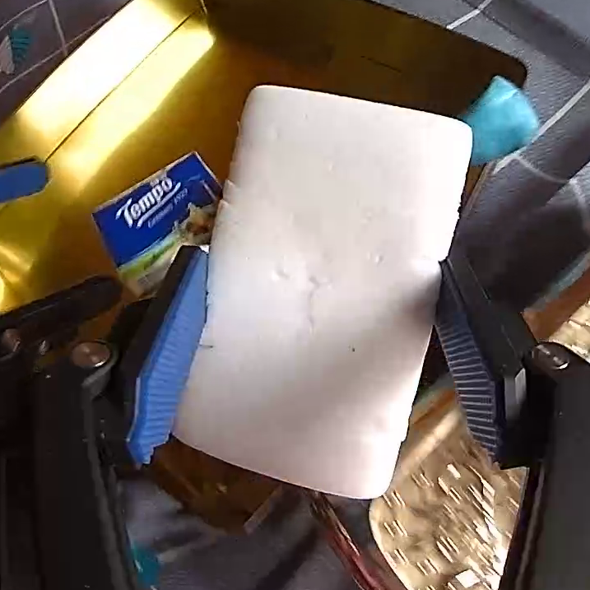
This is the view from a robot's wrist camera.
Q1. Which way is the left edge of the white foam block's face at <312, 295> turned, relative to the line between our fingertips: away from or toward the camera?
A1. away

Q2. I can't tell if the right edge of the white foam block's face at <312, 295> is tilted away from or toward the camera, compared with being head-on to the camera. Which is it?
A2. toward

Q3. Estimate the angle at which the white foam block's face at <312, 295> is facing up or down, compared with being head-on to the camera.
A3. 1° down

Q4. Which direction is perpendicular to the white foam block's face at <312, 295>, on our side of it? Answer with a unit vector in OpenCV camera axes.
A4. x=-0.18, y=0.02, z=-0.98

